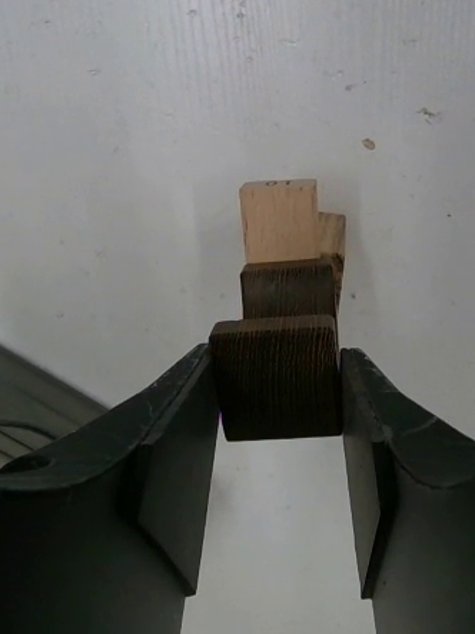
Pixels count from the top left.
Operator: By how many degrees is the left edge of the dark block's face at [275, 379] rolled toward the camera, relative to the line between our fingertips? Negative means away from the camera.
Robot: -2
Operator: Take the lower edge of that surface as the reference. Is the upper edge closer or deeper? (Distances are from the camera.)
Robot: closer
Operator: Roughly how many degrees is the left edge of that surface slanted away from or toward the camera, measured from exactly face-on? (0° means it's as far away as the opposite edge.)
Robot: 4 degrees away from the camera
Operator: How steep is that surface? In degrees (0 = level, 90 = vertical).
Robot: 7 degrees
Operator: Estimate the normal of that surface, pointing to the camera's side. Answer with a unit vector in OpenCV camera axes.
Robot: (-0.14, 0.30, -0.94)
